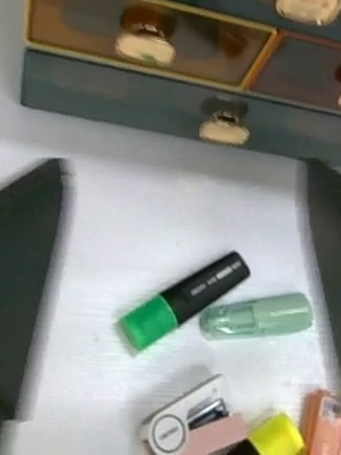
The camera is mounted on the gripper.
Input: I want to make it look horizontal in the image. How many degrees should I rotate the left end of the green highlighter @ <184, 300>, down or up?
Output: Turn it 33° up.
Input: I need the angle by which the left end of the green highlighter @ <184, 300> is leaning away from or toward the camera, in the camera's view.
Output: 24° toward the camera.
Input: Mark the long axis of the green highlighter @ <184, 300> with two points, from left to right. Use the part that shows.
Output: <122, 340> and <244, 261>
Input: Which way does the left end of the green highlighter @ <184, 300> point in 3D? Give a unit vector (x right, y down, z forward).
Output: (-0.79, 0.43, -0.44)
